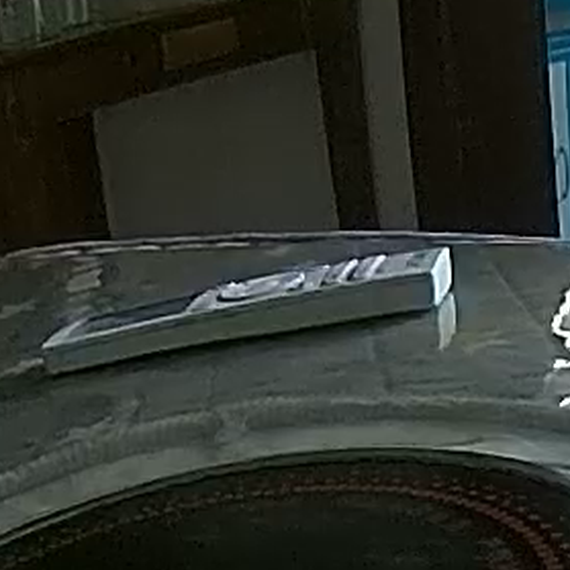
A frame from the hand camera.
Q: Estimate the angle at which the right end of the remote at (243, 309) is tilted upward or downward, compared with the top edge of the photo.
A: upward by 11°
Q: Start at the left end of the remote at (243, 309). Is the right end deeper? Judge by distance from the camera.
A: no
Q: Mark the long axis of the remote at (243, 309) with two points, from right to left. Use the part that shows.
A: (450, 274) and (40, 355)
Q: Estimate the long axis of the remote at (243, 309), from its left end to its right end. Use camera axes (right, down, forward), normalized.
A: [0.97, -0.14, -0.20]
